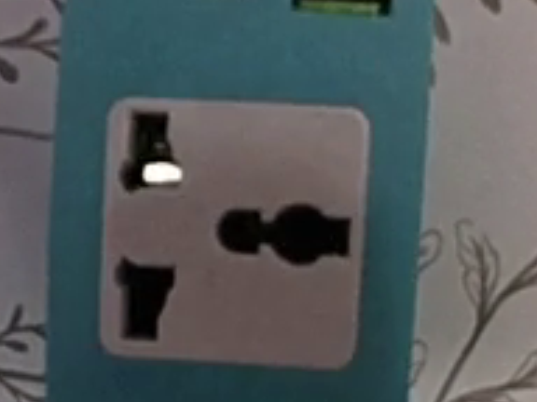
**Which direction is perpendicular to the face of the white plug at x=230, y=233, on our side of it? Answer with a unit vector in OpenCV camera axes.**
(-0.05, 0.01, -1.00)

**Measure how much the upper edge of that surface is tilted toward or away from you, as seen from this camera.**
2° toward me.

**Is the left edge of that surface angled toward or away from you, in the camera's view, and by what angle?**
5° away from me.

